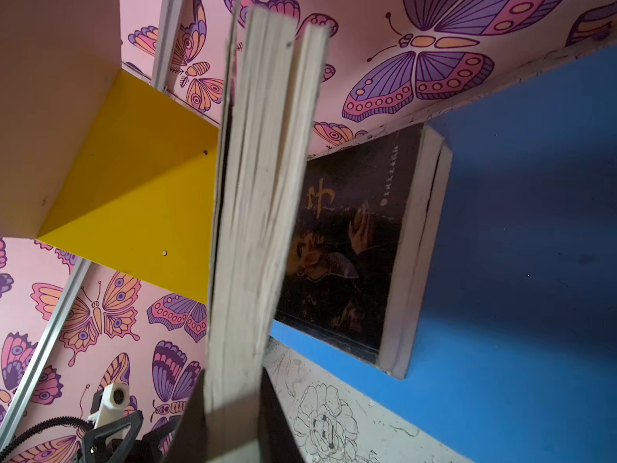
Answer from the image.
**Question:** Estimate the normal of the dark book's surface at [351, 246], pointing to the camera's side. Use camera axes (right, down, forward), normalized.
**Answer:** (-0.73, -0.30, -0.62)

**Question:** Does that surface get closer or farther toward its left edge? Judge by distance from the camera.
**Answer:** farther

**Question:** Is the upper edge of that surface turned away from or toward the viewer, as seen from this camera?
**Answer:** away from the viewer

